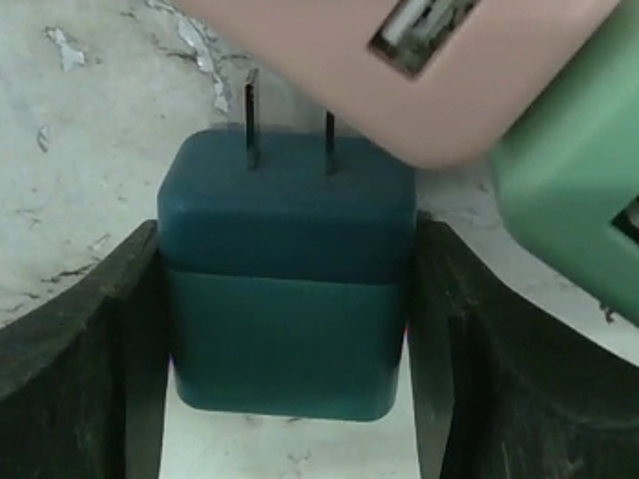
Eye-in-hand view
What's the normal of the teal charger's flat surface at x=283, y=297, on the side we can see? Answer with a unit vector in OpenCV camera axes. x=-0.06, y=0.54, z=-0.84
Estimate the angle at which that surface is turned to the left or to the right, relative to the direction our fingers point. to the left by 4°
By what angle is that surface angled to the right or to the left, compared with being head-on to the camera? to the left by 7°
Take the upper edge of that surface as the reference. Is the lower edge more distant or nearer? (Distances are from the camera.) more distant
